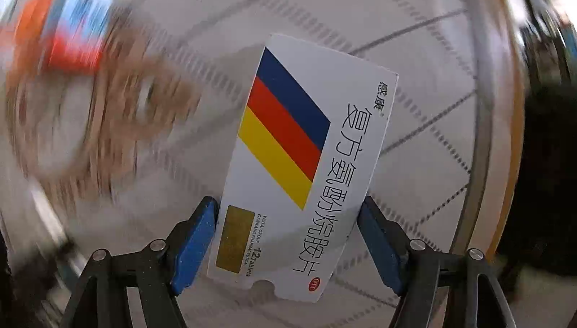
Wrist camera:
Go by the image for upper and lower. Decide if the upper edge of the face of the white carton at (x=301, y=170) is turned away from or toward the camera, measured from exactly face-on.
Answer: Toward the camera.
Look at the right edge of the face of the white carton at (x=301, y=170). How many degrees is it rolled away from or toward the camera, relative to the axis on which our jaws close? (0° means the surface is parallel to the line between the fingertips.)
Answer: 1 degree toward the camera.
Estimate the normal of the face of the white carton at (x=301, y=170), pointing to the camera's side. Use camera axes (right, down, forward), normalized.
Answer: x=-0.01, y=0.18, z=-0.98
